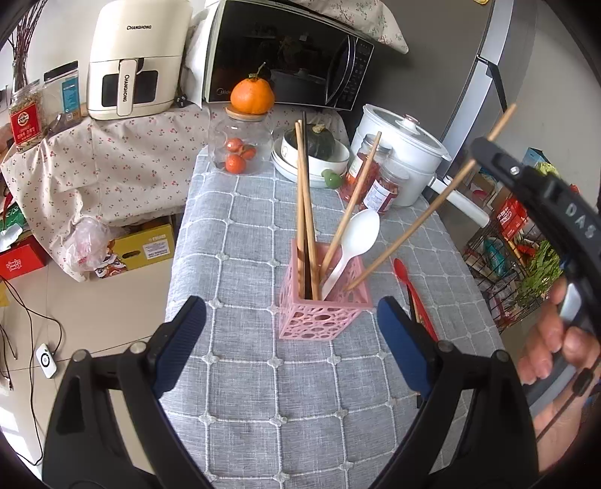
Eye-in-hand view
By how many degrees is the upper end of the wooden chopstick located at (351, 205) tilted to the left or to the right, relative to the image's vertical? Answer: to the right by 23°
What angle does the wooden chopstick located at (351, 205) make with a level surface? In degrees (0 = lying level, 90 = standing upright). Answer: 60°
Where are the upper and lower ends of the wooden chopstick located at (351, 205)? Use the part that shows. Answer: (380, 131) and (319, 278)
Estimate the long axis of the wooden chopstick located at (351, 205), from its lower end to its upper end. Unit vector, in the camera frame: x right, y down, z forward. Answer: [0.36, -0.89, -0.28]
